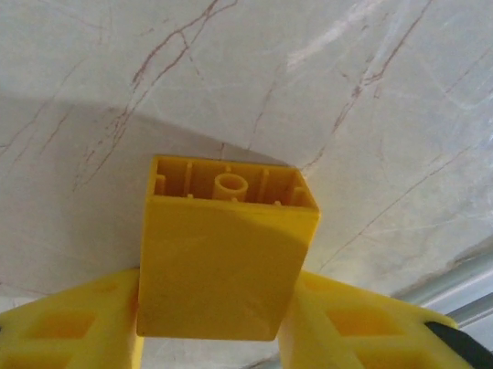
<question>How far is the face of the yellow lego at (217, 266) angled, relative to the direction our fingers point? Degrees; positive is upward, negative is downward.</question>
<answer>-3</answer>
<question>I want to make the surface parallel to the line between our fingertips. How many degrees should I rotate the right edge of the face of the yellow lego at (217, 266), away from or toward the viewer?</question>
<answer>Turn it toward the viewer by 1 degree.</answer>
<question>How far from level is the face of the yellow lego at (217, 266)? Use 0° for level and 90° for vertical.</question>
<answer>2 degrees.</answer>
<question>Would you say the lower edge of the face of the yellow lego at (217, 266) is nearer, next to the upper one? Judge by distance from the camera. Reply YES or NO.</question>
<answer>NO</answer>
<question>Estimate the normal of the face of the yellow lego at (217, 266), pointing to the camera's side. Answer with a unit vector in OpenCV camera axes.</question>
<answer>(0.11, 0.56, -0.82)</answer>
